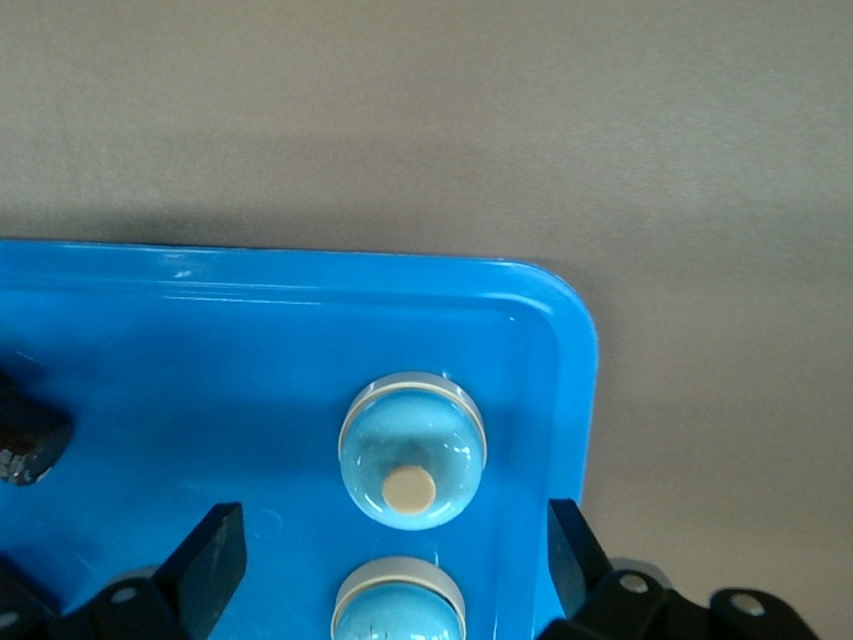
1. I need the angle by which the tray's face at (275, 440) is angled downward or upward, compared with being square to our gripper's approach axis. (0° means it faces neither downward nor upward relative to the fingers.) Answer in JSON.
{"direction": "down", "degrees": 7}
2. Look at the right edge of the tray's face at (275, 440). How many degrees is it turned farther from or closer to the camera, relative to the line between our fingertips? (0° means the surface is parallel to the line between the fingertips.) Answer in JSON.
{"direction": "closer", "degrees": 2}
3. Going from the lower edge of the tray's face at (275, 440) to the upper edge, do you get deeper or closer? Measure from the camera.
Closer
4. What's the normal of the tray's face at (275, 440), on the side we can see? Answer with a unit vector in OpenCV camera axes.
[-0.04, 0.23, -0.97]
